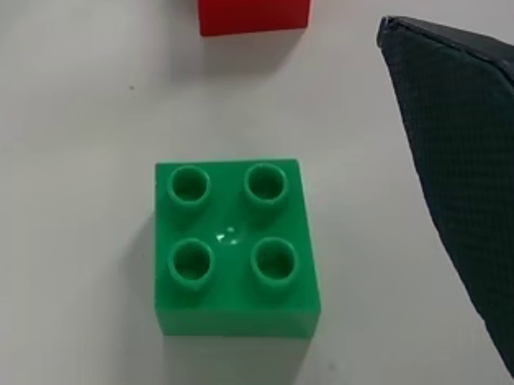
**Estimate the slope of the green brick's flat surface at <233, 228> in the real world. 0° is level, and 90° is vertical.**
6°

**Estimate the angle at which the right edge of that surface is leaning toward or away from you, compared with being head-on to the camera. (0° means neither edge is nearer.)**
4° toward me

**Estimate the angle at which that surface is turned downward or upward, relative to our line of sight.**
18° upward

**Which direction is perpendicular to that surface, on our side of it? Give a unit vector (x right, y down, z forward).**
[-0.04, -0.35, -0.94]

